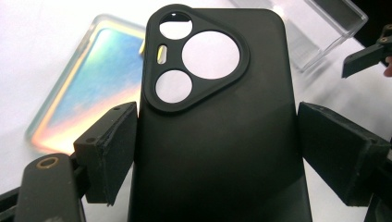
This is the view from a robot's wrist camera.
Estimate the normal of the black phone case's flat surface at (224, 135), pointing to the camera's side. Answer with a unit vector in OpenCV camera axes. [-0.03, -0.22, -0.98]
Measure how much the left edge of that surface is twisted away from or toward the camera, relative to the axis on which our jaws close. 2° away from the camera
